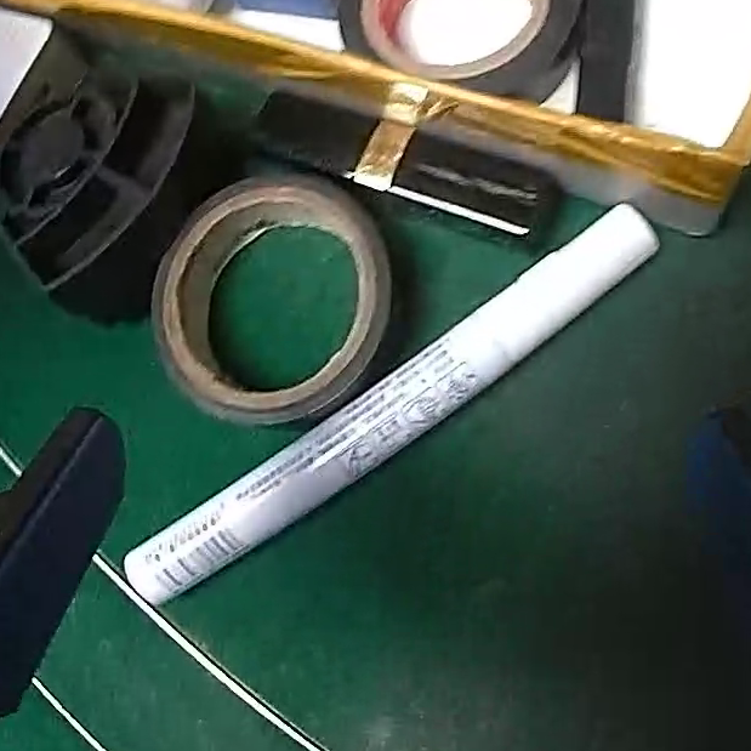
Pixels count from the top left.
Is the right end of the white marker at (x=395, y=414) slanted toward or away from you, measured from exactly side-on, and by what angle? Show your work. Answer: Ends: right (x=646, y=220); left (x=133, y=590)
Axis, left to right (right, down, forward): x=0.80, y=-0.59, z=-0.08
Result: 7 deg toward
